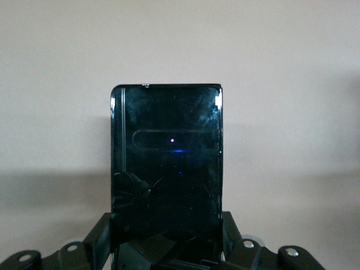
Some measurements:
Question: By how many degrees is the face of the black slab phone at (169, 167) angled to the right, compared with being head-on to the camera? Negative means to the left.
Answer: -4

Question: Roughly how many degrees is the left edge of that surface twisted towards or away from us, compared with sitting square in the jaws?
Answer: 0°

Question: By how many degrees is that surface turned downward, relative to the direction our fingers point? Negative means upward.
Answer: -6

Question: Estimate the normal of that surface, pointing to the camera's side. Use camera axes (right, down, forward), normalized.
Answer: x=-0.02, y=-0.02, z=-1.00

